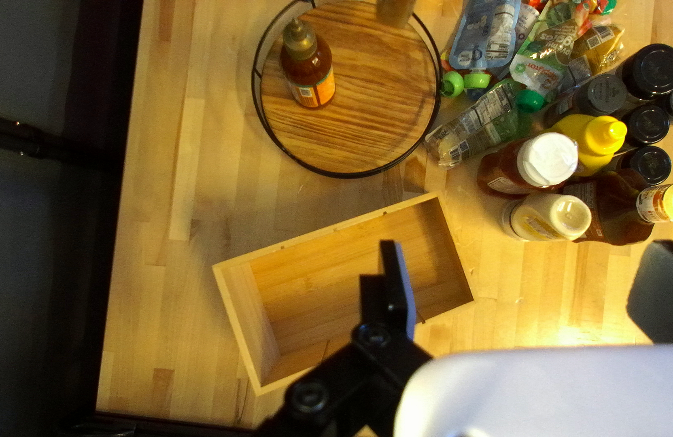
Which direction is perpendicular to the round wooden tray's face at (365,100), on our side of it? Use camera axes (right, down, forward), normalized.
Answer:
[-0.06, -0.03, -1.00]
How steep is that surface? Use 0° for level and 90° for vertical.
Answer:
1 deg
